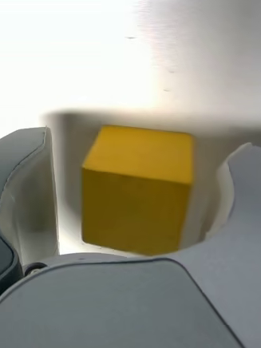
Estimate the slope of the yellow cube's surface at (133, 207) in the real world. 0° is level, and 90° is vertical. 5 degrees
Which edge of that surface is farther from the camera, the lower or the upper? lower
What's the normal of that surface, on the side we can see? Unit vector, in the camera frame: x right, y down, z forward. (-0.10, 0.49, -0.87)
